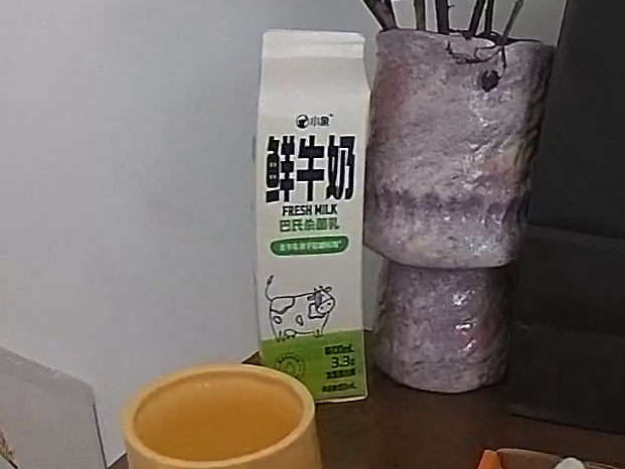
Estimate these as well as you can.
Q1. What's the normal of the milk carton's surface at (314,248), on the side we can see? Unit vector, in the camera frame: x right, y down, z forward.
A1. [0.12, 0.24, -0.96]

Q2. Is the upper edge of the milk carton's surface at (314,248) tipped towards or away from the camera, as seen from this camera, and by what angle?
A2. 15 degrees towards

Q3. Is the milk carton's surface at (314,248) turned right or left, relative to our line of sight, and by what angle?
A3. 7 degrees right

